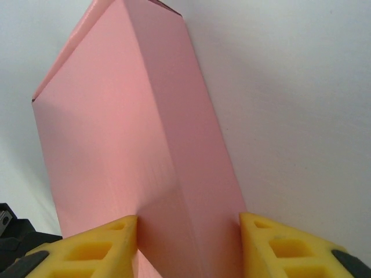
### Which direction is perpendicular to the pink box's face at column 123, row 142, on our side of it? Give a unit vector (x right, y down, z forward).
[-0.63, 0.11, -0.77]

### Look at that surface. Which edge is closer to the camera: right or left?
The right edge

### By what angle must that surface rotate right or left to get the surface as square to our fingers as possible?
Turn it right by 40 degrees

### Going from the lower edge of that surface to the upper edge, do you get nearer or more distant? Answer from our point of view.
Nearer

